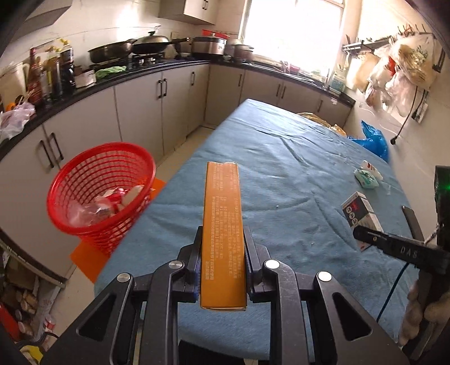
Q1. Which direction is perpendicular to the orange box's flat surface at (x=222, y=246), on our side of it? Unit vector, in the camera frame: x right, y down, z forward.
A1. x=0.08, y=-0.63, z=-0.78

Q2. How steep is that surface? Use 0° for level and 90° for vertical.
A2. 8 degrees

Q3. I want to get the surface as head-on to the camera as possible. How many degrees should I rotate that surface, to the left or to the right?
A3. turn it left by 4 degrees

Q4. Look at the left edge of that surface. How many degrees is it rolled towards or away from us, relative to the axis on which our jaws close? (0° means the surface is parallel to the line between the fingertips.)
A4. towards by 4 degrees

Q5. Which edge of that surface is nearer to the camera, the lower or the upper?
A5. lower

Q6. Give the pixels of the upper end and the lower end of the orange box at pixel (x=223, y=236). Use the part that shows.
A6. (x=223, y=161) and (x=222, y=311)

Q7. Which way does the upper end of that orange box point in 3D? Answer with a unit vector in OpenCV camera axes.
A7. x=0.00, y=-0.78, z=0.63

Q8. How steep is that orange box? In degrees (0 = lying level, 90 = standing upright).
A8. 7 degrees

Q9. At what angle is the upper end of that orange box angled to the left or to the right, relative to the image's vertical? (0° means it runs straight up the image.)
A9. right by 1 degree

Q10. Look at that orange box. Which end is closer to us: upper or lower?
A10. lower

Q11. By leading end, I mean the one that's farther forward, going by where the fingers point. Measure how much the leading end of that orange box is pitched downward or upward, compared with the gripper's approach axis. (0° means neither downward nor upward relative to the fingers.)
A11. up by 37 degrees

